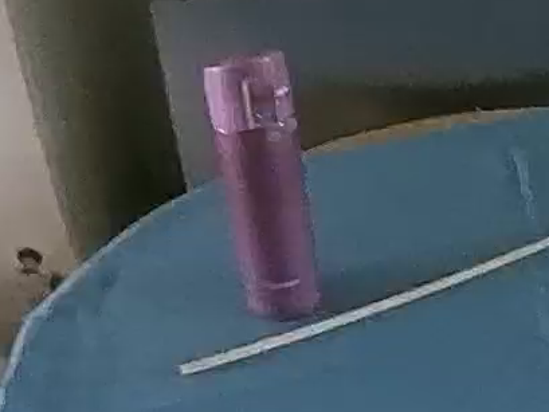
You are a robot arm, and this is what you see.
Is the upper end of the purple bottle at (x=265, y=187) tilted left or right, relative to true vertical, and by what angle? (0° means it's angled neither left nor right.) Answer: 1 degree right
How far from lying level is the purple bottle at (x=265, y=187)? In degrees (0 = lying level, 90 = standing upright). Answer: 89 degrees
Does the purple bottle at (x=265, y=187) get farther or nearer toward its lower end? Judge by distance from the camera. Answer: farther
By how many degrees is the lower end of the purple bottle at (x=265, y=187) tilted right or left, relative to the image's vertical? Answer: 9 degrees right
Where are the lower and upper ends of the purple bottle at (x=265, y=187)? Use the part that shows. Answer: (x=286, y=319) and (x=245, y=55)
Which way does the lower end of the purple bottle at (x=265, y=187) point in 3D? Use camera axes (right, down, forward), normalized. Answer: [0.13, 0.86, 0.50]
